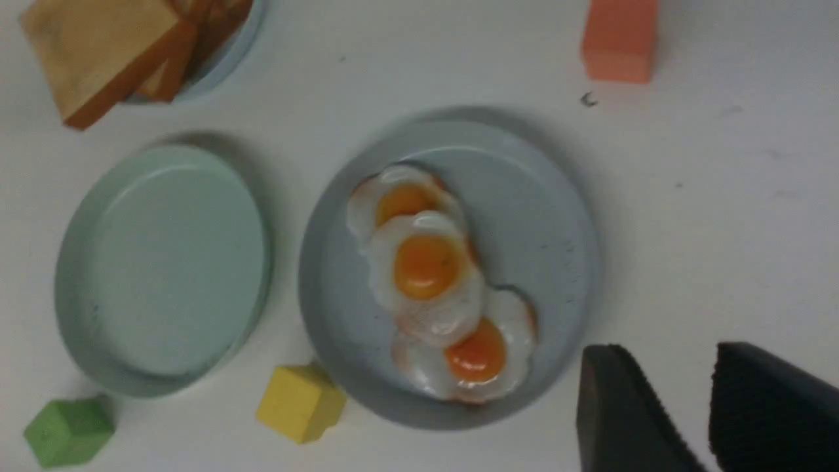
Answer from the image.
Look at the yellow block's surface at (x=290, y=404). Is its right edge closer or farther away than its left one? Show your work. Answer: Normal (right, down, forward): (-0.35, -0.20, -0.91)
Result: Closer
